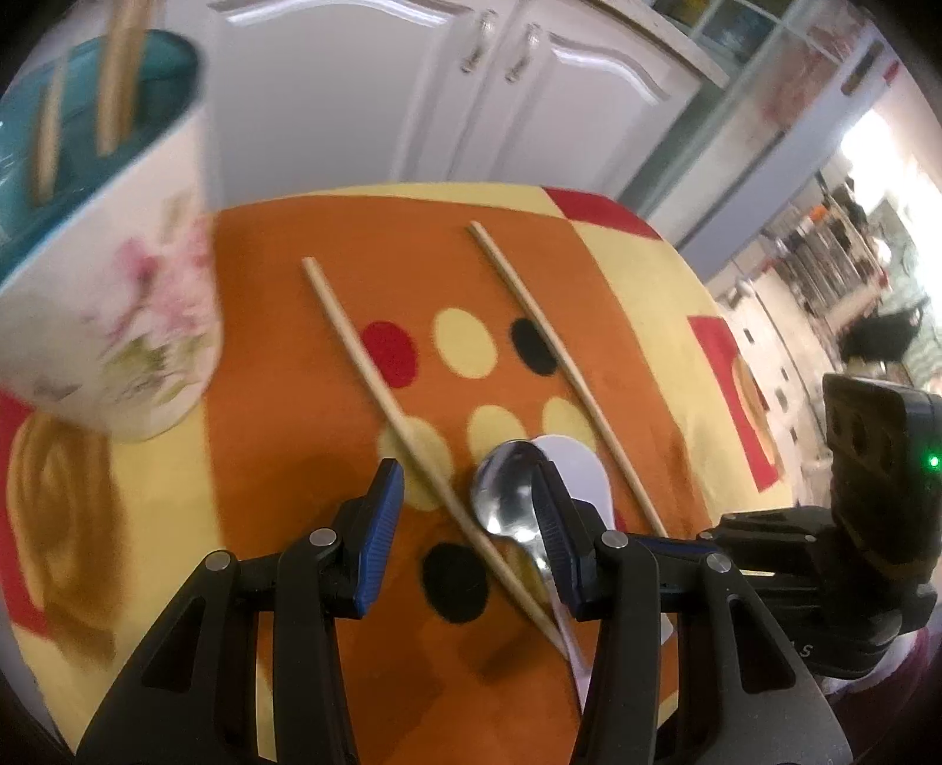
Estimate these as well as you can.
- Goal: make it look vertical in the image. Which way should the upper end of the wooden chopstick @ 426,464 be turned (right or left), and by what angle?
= Turn it right by 33 degrees.
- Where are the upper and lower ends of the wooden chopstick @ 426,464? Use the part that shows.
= 304,258 and 566,655
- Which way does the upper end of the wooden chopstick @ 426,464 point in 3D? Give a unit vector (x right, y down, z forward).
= x=-0.56, y=-0.81, z=0.19
